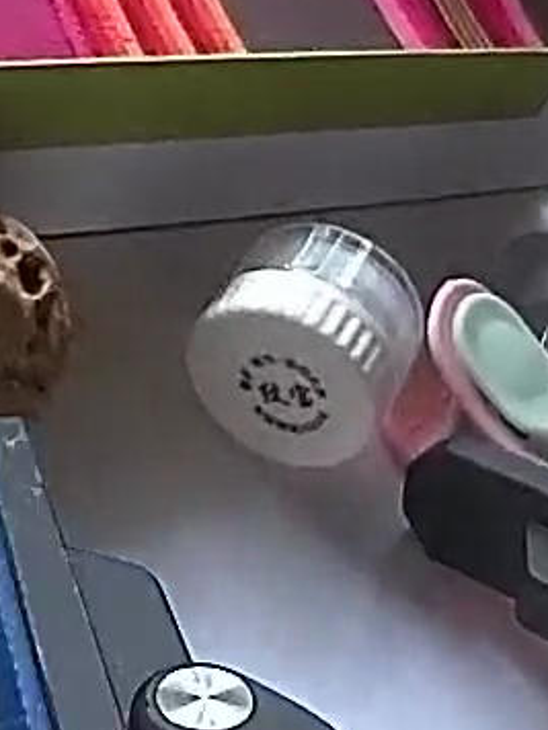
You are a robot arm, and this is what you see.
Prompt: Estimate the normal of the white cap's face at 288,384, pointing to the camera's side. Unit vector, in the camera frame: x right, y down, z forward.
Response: x=-0.42, y=0.61, z=-0.67

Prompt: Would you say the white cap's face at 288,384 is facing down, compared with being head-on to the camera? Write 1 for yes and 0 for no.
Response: 1

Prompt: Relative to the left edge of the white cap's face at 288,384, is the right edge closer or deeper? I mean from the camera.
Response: closer

